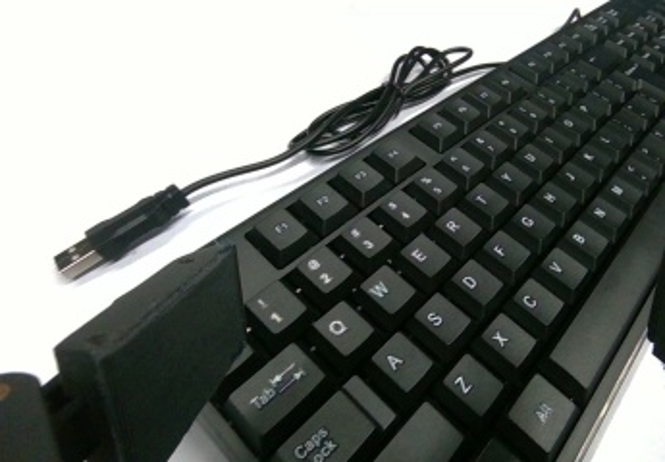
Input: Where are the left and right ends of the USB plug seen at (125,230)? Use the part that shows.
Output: (60,272) and (182,193)
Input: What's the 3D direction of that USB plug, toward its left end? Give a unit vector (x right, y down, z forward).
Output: (-0.72, 0.61, -0.32)
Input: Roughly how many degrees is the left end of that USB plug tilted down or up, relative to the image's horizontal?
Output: down by 33°
